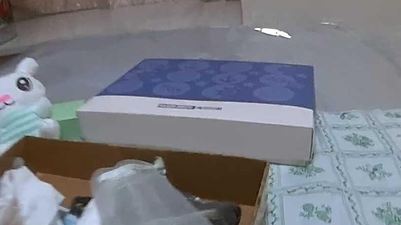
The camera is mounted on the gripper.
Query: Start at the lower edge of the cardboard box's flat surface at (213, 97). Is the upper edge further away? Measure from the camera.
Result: Yes.
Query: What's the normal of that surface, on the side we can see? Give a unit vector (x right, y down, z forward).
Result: [-0.06, -0.91, -0.41]
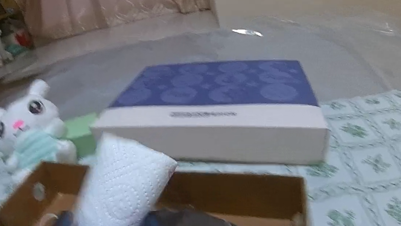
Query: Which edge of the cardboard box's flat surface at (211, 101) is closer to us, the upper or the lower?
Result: The lower edge.
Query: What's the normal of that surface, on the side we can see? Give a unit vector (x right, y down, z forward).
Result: [-0.12, -0.87, -0.47]
